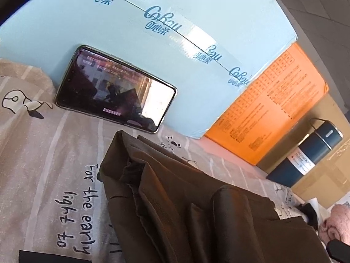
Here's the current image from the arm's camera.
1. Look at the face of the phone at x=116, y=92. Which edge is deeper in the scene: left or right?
the right edge
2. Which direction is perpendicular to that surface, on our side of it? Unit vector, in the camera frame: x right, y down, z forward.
(0.55, 0.28, -0.79)
